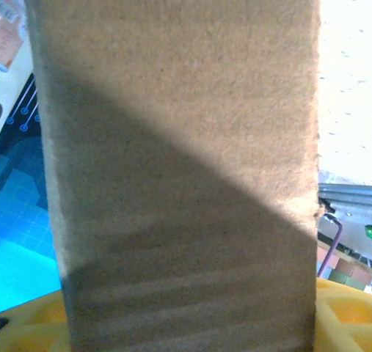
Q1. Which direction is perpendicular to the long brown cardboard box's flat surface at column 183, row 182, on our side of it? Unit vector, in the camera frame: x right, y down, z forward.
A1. [0.10, 0.16, -0.98]

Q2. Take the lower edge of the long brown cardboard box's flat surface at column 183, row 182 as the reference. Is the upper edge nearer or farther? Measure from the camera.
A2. nearer

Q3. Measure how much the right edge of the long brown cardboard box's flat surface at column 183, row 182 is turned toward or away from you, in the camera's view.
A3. 5 degrees away from me

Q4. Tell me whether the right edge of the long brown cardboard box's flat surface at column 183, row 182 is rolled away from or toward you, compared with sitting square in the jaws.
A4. away from me

